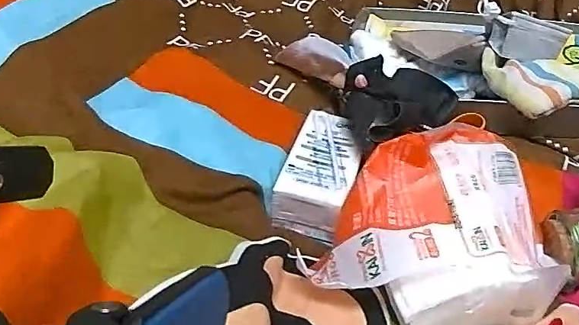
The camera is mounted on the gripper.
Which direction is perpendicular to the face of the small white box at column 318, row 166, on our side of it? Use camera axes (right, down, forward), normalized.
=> (0.09, -0.80, -0.59)
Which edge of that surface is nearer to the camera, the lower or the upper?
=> The lower edge
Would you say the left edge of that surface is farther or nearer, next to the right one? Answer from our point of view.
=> Nearer
